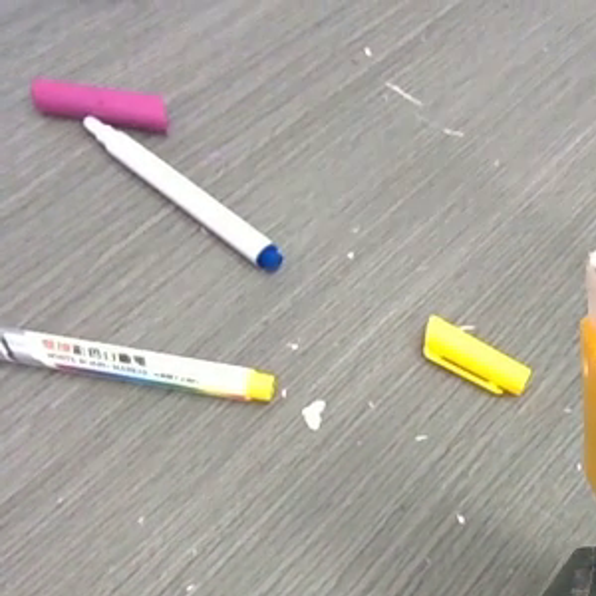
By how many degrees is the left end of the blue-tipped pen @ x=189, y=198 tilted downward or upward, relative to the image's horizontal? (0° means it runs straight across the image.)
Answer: 37° upward
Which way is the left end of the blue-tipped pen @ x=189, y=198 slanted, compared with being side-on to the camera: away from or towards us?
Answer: away from us
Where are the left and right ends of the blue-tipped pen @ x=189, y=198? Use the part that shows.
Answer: x=85, y=119 and x=279, y=266
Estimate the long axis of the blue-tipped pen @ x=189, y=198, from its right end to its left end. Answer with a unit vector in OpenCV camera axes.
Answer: [-0.72, -0.56, 0.41]
